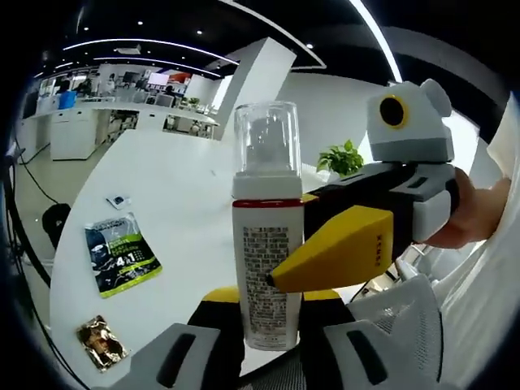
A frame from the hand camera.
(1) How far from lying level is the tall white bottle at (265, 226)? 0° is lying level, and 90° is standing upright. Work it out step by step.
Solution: Ends: upper (268, 101); lower (263, 350)
Axis, lower to upper (right, down, forward): [0.02, -1.00, 0.00]
Up: [0.35, -0.85, -0.40]
Result: 59 degrees
